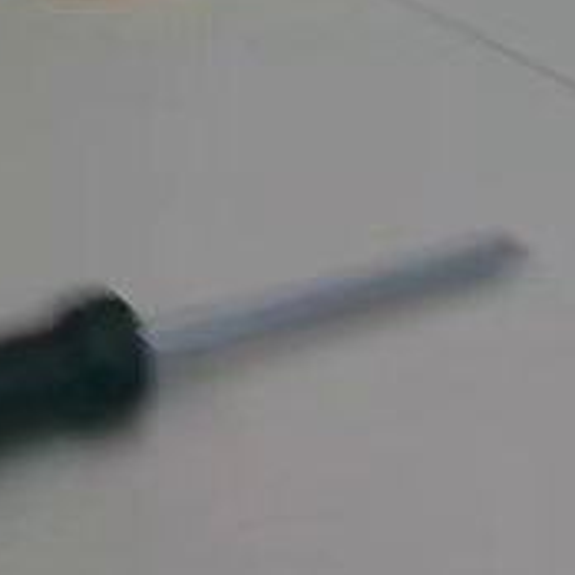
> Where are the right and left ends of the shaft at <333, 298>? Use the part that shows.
<521, 250> and <150, 346>
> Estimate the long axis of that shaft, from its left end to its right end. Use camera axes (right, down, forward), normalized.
[0.90, -0.22, 0.38]
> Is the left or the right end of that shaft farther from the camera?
Right
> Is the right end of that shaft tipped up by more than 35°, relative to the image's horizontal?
No
